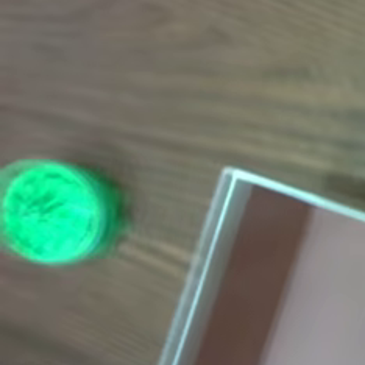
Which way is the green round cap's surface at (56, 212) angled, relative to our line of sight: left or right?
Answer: left
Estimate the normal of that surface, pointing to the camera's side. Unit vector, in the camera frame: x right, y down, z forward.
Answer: [-0.53, -0.03, -0.85]
